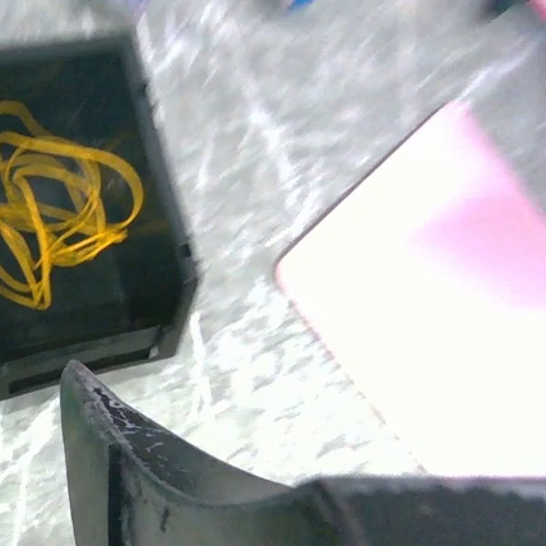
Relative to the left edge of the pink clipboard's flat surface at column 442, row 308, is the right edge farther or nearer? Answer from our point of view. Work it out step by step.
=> Normal (right, down, forward): x=0.59, y=-0.17, z=-0.79
Result: farther
